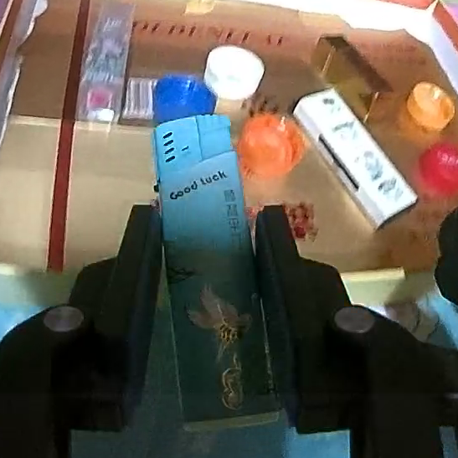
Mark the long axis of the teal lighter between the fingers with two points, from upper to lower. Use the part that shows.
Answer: (180,97) and (235,422)
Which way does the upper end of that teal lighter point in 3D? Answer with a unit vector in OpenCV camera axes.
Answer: x=-0.17, y=-0.90, z=0.39
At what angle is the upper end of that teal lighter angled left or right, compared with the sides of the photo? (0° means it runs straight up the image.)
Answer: left by 10°
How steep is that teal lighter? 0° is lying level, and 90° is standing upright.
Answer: 7°
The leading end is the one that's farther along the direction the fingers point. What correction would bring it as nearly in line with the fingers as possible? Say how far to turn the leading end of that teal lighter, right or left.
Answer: turn it right by 11°
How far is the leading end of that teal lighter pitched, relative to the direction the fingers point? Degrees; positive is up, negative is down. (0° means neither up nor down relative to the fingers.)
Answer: 35
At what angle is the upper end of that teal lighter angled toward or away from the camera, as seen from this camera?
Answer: away from the camera by 22°
